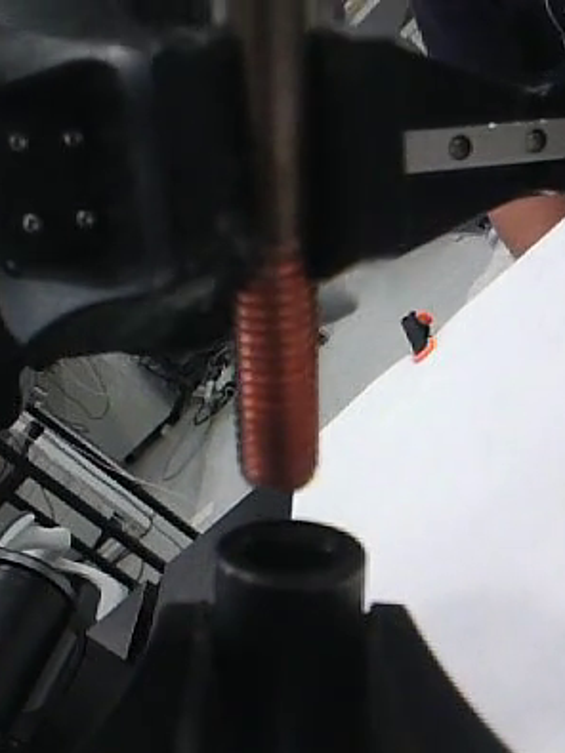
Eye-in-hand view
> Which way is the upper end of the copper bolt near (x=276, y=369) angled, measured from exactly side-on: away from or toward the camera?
Toward
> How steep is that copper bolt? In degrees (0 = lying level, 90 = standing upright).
45 degrees
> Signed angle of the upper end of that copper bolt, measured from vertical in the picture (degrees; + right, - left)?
-1
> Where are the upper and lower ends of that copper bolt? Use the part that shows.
(x=274, y=246) and (x=279, y=491)
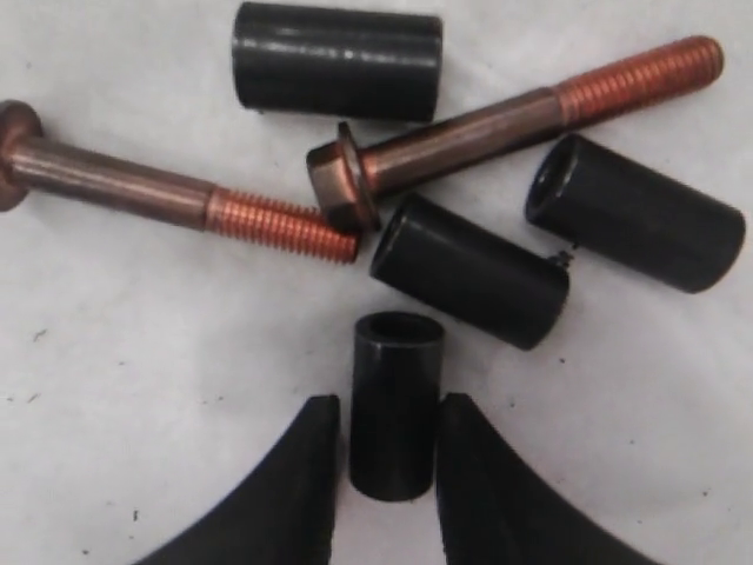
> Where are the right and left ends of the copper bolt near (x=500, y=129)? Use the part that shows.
(x=722, y=51) and (x=316, y=194)
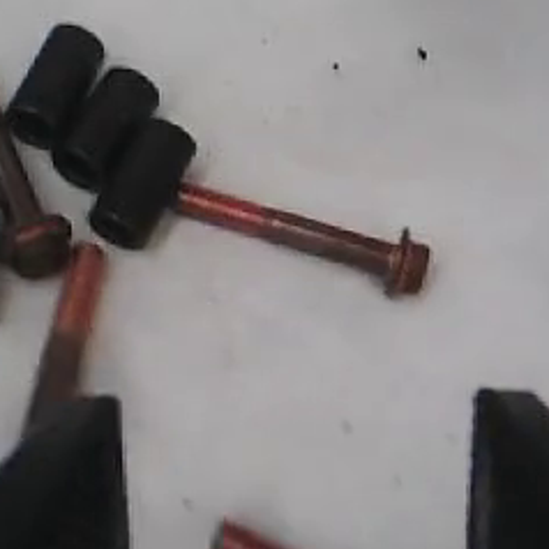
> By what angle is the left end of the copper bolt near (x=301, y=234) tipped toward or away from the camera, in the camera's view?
Away by 1 degree
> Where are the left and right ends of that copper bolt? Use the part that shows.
(x=176, y=196) and (x=426, y=272)
